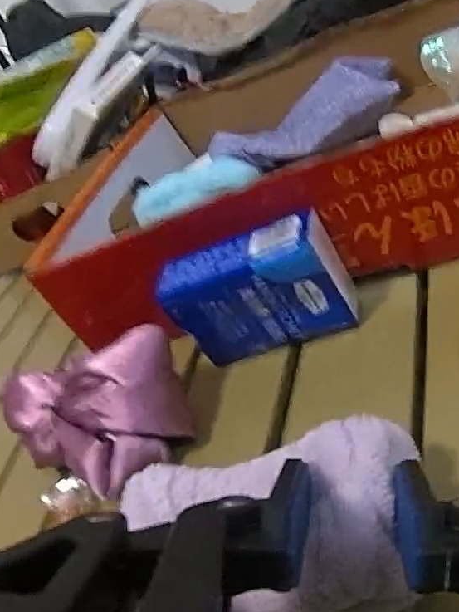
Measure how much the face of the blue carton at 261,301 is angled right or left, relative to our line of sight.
left by 7 degrees

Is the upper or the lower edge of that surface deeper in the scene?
lower

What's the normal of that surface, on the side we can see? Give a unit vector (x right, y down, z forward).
[-0.12, 0.70, -0.70]

